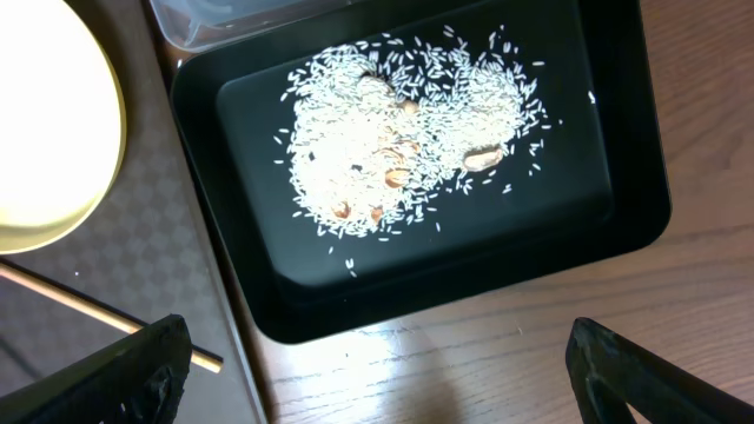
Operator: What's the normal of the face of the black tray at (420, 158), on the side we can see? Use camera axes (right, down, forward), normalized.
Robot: x=0.01, y=0.19, z=-0.98
